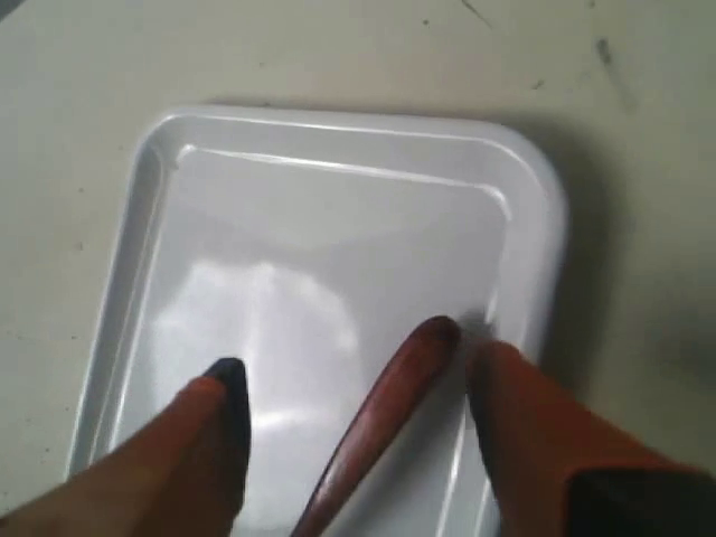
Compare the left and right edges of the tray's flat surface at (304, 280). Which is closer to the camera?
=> right
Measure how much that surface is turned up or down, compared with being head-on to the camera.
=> up by 2°
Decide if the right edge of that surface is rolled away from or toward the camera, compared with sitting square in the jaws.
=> toward
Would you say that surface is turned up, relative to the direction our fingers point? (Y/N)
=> Y
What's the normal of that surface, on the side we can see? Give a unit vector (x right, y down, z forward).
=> [-0.56, -0.05, -0.82]
